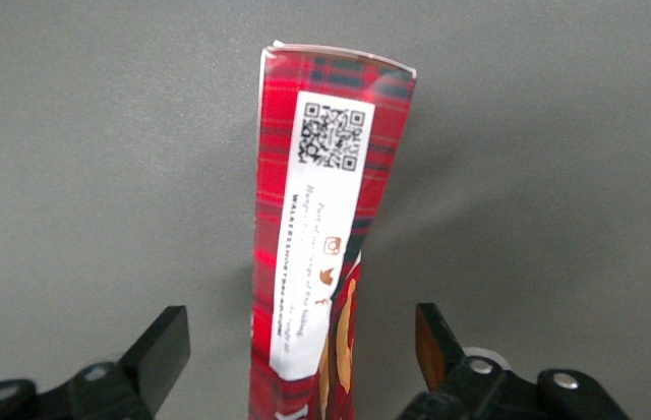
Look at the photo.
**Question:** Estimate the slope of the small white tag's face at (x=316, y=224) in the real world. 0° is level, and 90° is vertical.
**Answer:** 3°.

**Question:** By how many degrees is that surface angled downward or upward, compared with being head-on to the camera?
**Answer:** 18° downward.

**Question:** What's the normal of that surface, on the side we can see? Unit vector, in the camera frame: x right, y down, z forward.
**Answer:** [0.01, 0.28, -0.96]

